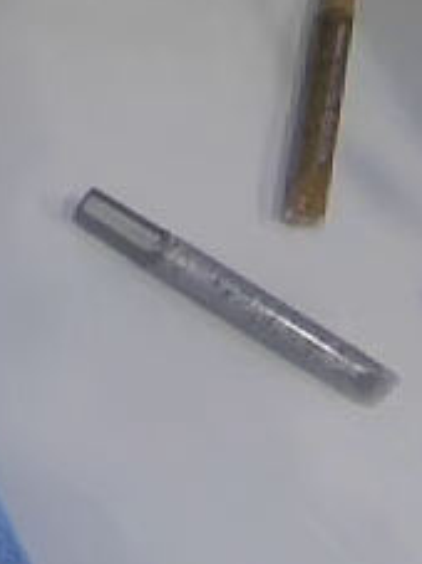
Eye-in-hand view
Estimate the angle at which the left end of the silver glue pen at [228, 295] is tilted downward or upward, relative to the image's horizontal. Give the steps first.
Ends: left [79, 202]; right [385, 394]
Result: 32° upward
